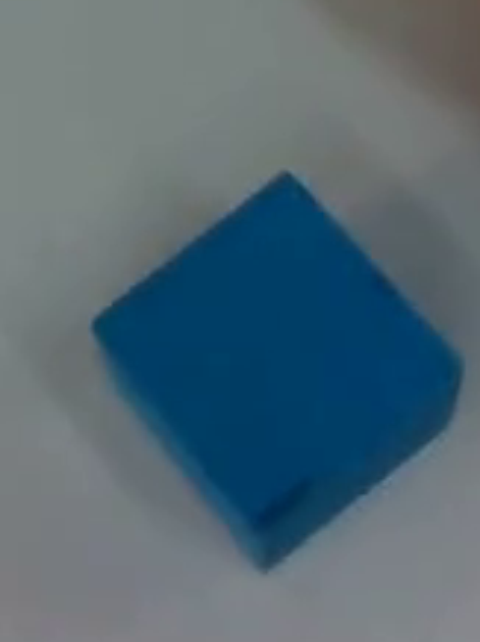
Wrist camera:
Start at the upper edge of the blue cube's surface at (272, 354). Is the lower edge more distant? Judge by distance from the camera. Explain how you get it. Normal (right, down, forward): (-0.02, -0.26, -0.97)
Result: No
